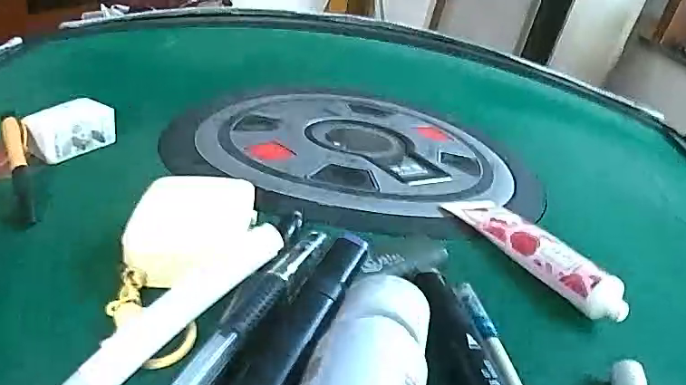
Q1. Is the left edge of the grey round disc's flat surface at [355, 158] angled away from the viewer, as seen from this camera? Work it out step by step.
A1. Normal (right, down, forward): [0.16, -0.87, -0.46]
Result: No.

